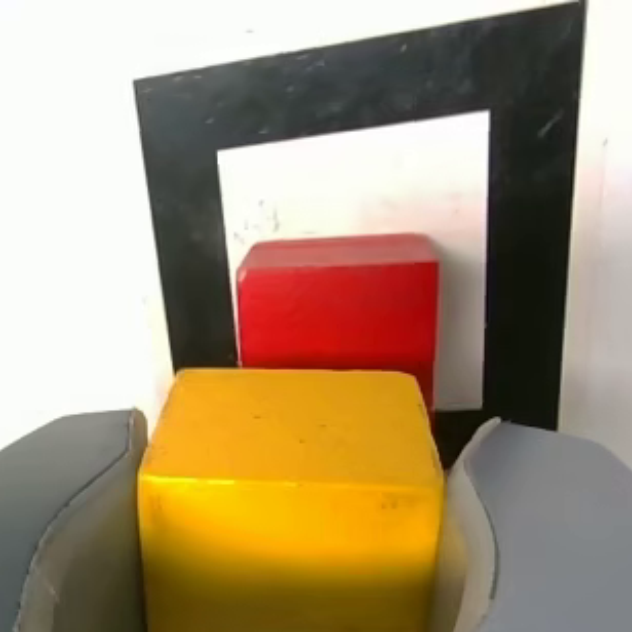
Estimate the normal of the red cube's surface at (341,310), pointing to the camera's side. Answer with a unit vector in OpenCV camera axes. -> [-0.01, 0.19, -0.98]
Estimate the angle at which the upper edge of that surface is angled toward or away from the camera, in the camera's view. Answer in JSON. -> {"direction": "toward", "degrees": 10}
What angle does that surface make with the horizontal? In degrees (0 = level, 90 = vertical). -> 3°
